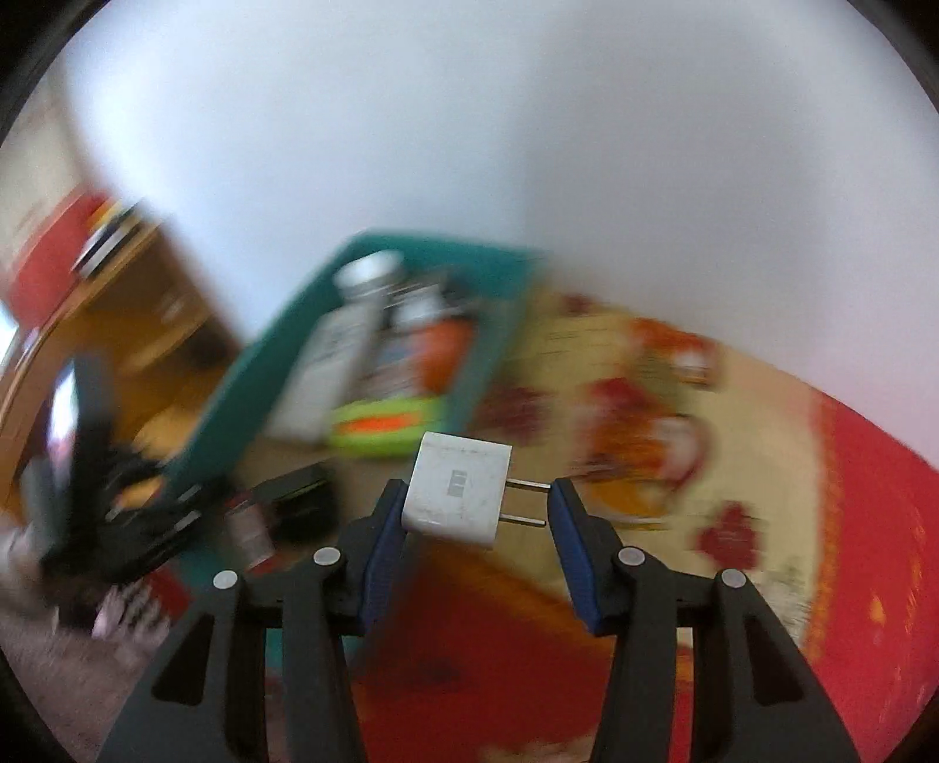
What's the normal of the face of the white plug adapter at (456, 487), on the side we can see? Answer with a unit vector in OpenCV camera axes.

[-0.01, -0.50, -0.87]

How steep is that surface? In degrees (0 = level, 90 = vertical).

9 degrees

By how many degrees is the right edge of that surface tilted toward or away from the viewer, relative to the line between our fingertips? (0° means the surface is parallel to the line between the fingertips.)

0 degrees

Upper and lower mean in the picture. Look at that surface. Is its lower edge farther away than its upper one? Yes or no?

no

